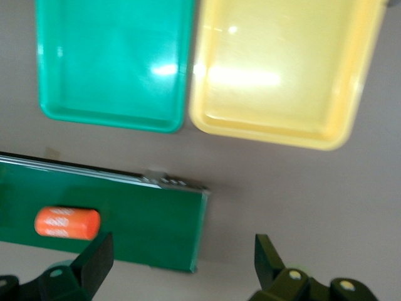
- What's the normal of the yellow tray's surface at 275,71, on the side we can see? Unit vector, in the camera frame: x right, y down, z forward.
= x=-0.07, y=0.22, z=-0.97
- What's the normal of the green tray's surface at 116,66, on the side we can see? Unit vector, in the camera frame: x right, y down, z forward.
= x=-0.07, y=0.20, z=-0.98
